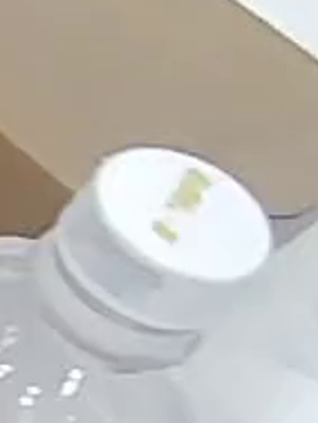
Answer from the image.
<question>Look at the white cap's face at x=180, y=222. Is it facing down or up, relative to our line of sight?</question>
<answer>Up.</answer>
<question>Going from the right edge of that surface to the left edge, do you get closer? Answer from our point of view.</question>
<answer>Yes.</answer>
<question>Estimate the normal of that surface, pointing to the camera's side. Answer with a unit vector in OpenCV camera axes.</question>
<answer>(0.47, -0.62, -0.63)</answer>
